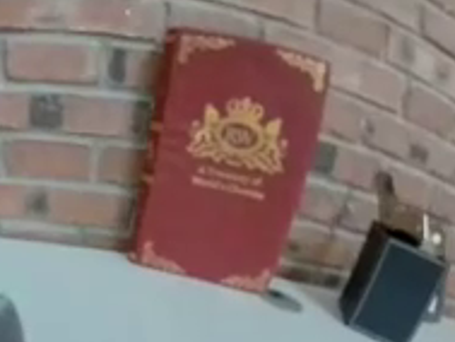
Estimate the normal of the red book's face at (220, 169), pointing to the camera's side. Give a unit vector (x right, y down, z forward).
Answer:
x=0.18, y=0.15, z=-0.97
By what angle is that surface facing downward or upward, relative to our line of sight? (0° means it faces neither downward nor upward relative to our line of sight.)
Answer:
downward by 8 degrees
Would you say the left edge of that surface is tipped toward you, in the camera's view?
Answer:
yes
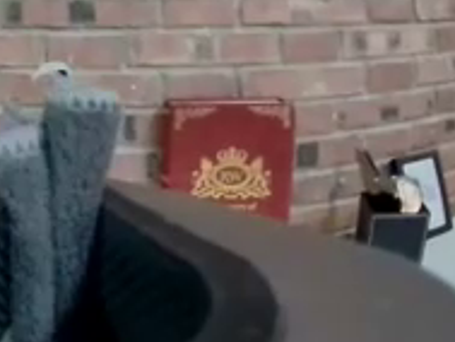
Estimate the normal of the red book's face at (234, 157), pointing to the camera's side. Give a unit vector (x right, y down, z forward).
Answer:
x=0.14, y=0.33, z=-0.93
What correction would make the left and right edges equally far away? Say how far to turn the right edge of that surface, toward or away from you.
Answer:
turn it toward me by 10 degrees
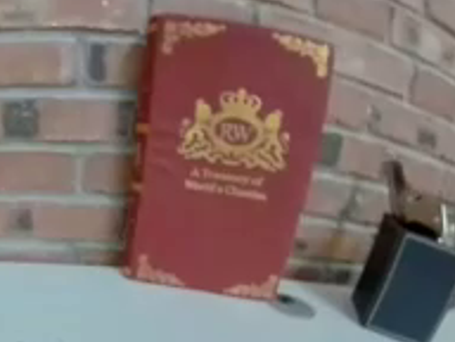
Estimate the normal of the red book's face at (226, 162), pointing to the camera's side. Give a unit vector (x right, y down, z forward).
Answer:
x=0.19, y=0.15, z=-0.97
